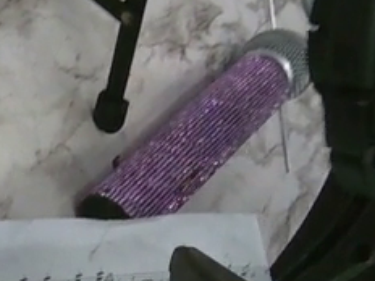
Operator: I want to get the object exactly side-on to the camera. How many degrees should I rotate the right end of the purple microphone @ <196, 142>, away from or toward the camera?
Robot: Turn it toward the camera by 56 degrees.
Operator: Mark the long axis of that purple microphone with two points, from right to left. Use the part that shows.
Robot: <306, 41> and <95, 235>
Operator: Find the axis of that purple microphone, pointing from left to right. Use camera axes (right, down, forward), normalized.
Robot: x=0.45, y=-0.41, z=0.79
